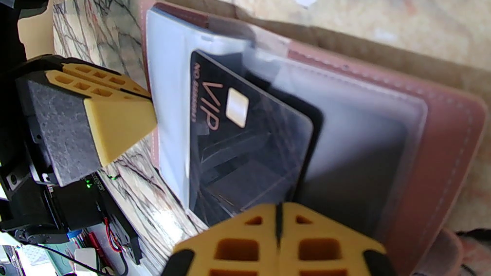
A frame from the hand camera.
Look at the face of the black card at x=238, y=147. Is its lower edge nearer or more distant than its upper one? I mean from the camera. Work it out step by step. Normal (right, down, forward): [-0.73, 0.29, -0.62]
Result: more distant
